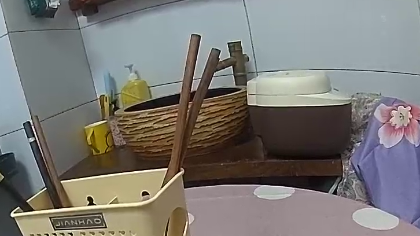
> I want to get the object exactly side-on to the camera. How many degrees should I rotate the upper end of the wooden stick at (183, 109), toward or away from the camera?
turn it toward the camera by 6°
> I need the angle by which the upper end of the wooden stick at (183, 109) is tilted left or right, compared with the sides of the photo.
right by 9°
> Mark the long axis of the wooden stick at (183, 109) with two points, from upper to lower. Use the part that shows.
(196, 34) and (171, 185)
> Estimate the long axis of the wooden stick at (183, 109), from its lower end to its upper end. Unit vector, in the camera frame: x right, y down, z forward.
x=0.16, y=-0.98, z=0.09
